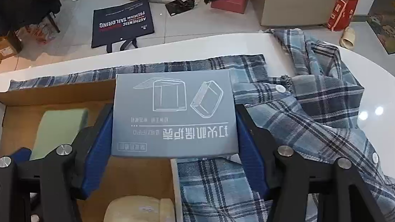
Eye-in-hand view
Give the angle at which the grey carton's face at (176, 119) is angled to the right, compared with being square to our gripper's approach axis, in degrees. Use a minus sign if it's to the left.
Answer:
-3
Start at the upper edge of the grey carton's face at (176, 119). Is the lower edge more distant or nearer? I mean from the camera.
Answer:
Nearer.
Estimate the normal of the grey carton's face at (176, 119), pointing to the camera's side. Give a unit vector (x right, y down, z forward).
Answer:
[0.07, -0.25, -0.96]
